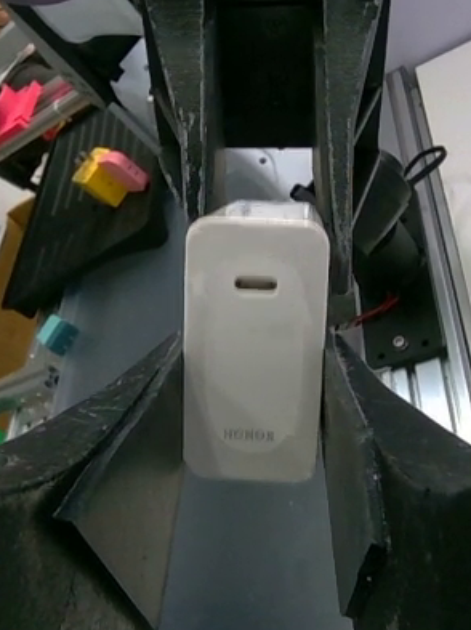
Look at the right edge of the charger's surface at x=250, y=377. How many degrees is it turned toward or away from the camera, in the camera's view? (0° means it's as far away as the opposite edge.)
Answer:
6° toward
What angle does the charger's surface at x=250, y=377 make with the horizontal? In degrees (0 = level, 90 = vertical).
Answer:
52°
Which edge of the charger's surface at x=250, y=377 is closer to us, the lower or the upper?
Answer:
Upper
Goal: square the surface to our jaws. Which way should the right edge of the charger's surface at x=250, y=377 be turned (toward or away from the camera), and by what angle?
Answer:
Turn it 3° away from the camera
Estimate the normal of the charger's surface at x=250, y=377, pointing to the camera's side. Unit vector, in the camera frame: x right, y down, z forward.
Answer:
x=-0.13, y=0.20, z=-0.97
